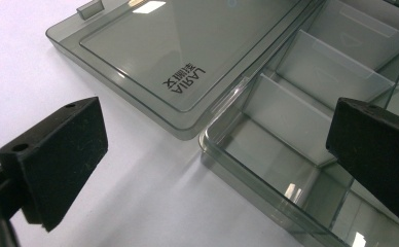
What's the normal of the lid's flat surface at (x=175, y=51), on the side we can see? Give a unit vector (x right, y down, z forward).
[0.08, -0.46, -0.88]

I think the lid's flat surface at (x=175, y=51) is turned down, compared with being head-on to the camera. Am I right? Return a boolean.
false

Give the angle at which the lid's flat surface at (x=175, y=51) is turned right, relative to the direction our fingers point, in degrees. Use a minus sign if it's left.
7

